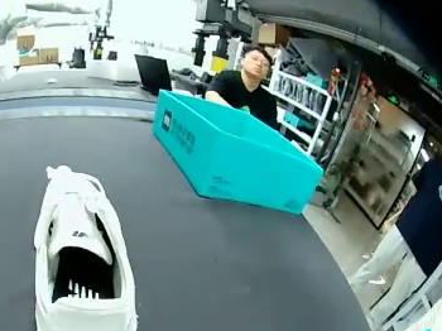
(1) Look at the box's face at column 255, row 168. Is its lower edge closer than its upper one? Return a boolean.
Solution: False
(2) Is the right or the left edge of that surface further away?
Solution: The right edge.
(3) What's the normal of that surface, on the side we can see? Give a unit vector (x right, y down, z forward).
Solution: (0.40, 0.48, -0.78)
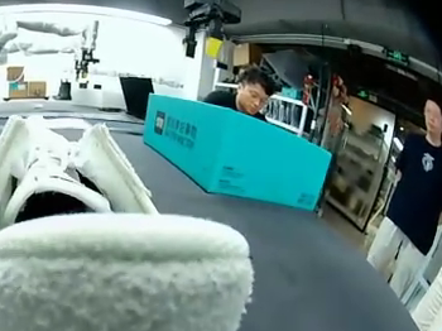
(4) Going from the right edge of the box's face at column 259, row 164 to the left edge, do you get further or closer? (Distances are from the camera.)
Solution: Closer.
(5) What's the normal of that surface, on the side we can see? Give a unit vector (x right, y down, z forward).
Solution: (0.50, 0.33, -0.80)
